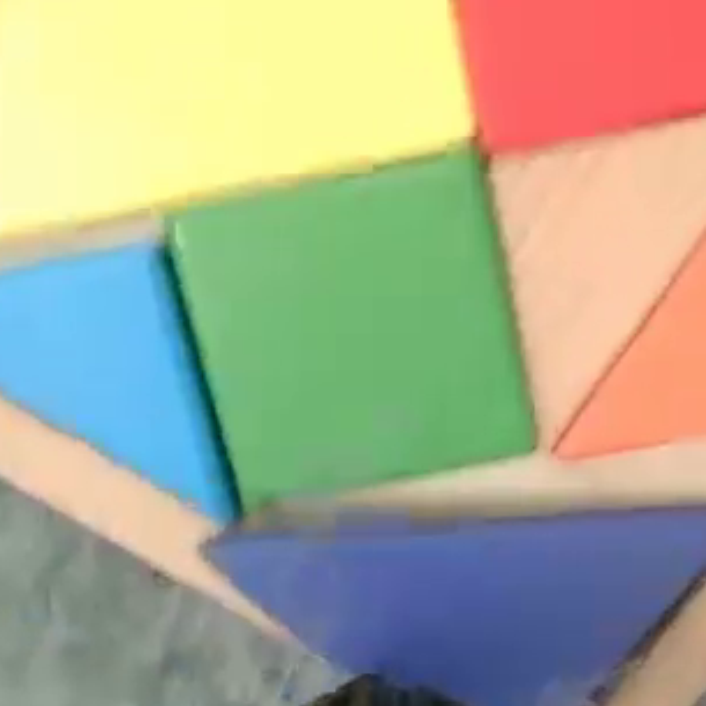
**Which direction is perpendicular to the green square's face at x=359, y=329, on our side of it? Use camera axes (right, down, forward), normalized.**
x=-0.07, y=0.20, z=-0.98

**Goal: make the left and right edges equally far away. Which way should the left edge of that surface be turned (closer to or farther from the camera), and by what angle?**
Turn it closer to the camera by 4 degrees.

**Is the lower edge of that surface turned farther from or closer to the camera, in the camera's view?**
Farther.

